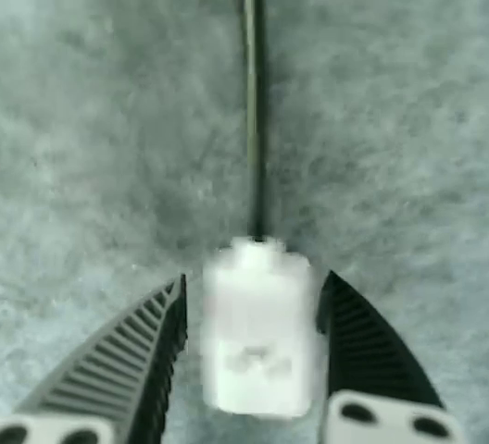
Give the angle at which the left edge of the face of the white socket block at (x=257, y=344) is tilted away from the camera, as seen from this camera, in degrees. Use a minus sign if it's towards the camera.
4

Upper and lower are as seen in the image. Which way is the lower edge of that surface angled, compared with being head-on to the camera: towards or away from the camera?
Away

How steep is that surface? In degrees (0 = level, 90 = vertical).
18 degrees

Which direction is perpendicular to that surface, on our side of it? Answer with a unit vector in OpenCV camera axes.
[-0.08, 0.31, -0.95]

